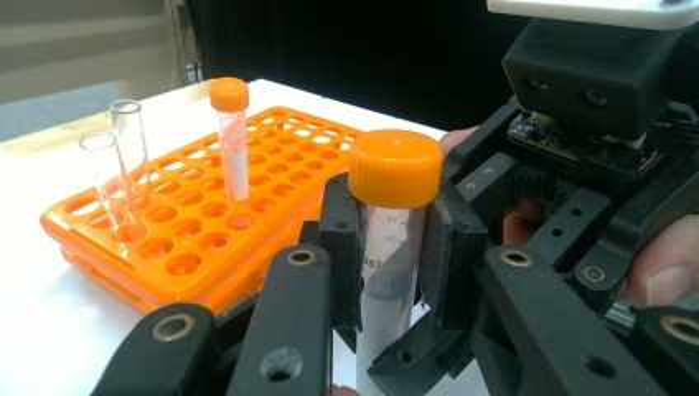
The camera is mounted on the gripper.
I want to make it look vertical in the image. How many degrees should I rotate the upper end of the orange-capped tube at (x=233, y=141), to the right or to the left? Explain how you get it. Ends: upper (x=227, y=78); lower (x=239, y=200)
Result: turn it 5 deg right
